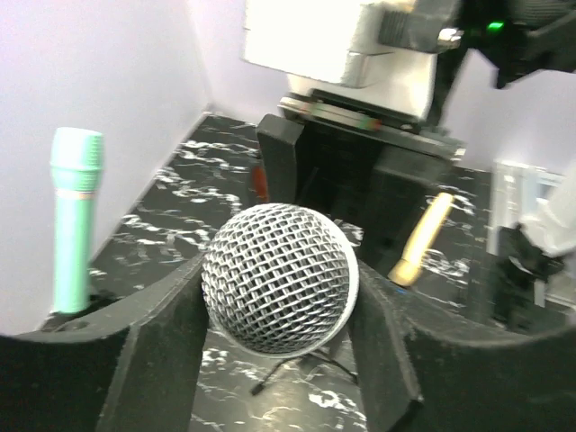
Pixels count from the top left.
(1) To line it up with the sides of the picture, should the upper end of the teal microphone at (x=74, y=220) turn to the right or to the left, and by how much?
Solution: Turn it 4 degrees left.
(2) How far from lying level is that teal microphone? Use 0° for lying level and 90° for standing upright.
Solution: 47 degrees.
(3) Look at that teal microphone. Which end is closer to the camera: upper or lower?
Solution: Upper.
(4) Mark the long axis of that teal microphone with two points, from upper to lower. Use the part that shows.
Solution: (x=81, y=129) and (x=68, y=313)
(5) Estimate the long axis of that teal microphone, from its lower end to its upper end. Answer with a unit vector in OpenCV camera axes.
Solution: (0.21, -0.95, -0.22)
